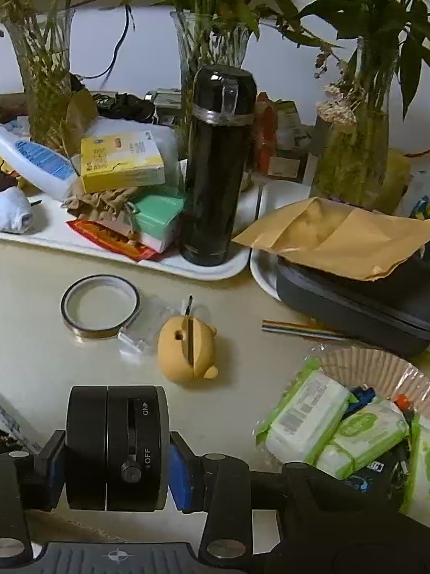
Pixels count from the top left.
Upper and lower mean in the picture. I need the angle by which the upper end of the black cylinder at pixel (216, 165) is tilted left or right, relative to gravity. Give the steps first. Ends: upper (228, 66); lower (199, 264)
Axis, lower to upper (right, down, forward): [0.18, -0.68, -0.71]
Up: [0.16, -0.71, -0.69]
Result: Right by 1 degree
